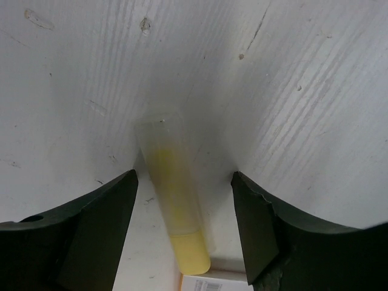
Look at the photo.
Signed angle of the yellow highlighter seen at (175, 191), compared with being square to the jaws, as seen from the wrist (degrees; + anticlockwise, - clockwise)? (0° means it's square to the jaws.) 14
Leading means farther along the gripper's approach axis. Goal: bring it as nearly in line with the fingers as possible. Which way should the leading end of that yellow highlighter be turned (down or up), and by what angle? Turn it down by 58 degrees
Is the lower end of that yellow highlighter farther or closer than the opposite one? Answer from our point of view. Farther
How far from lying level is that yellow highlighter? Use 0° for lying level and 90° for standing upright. 9 degrees
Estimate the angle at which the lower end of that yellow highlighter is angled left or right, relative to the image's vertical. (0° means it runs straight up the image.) Right by 14 degrees
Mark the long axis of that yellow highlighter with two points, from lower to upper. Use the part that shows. (196, 275) and (155, 114)
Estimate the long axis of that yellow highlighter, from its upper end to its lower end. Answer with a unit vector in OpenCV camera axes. x=0.19, y=0.93, z=0.31
